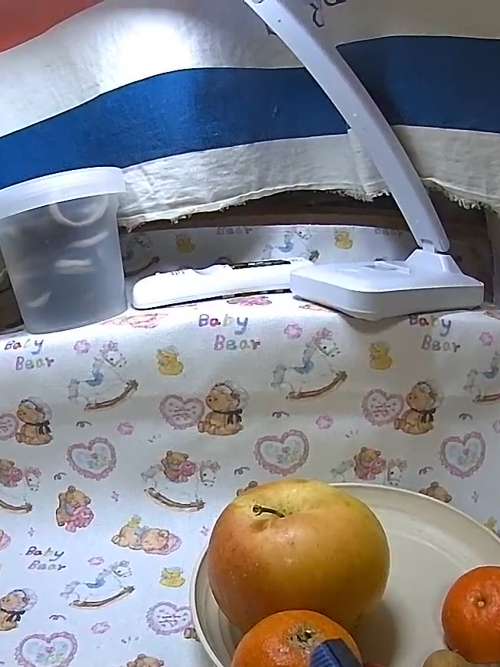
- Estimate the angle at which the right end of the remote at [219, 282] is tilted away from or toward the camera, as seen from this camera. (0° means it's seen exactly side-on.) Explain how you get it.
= Ends: right [309, 274]; left [129, 296]
Axis, left to right (right, down, forward): (0.98, -0.13, 0.15)
Result: away by 6 deg
